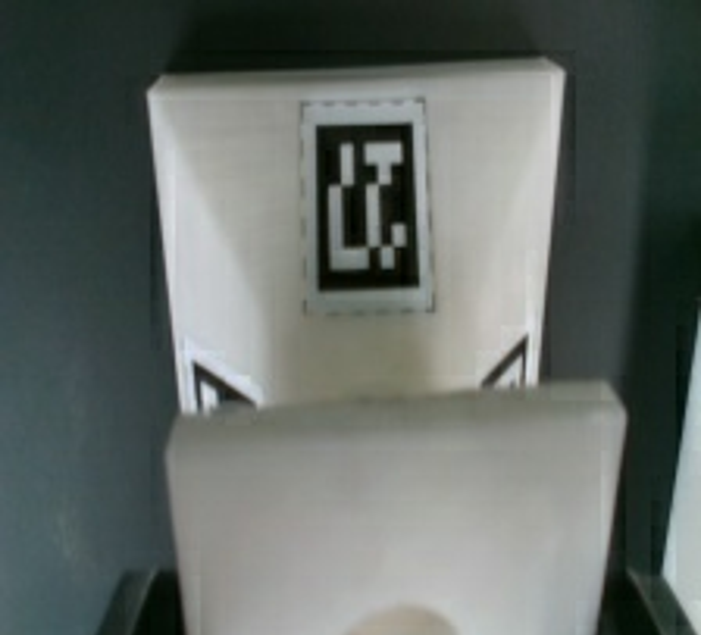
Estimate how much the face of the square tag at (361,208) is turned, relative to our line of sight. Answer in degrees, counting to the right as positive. 4
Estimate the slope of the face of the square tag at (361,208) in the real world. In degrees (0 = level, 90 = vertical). 15 degrees
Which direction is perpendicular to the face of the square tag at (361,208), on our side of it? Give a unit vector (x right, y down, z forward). [0.05, 0.14, -0.99]
